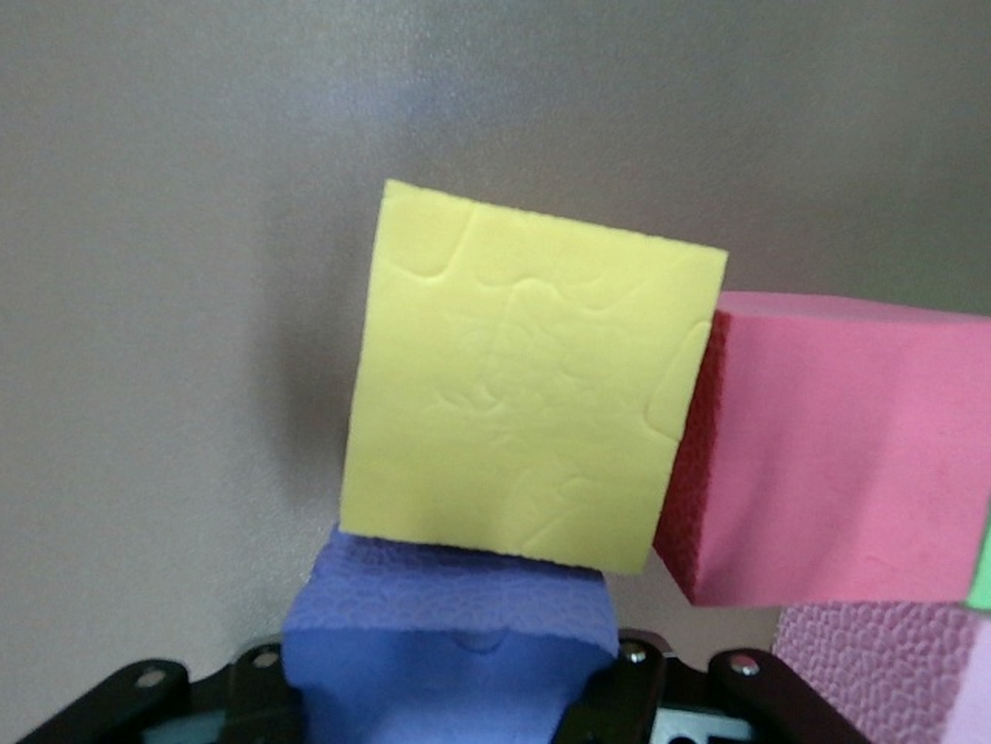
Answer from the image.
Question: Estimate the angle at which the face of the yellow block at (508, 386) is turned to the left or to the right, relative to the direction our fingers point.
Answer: 4 deg right

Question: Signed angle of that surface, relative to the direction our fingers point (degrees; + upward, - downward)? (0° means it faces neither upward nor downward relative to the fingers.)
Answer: -7

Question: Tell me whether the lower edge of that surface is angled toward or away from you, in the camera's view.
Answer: away

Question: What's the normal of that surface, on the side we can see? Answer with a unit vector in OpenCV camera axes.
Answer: x=0.08, y=0.22, z=-0.97

